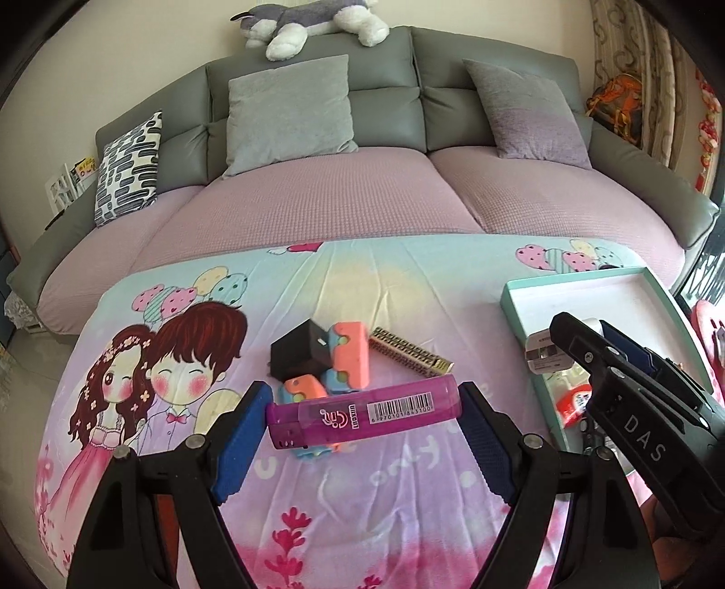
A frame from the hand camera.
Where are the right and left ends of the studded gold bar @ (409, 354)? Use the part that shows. (449, 374) and (370, 333)
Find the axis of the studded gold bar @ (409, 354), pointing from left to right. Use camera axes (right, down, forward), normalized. x=0.80, y=0.36, z=-0.47
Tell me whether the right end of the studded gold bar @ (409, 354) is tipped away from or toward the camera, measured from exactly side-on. Toward
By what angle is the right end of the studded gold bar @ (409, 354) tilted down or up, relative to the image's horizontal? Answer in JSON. {"direction": "down", "degrees": 27}
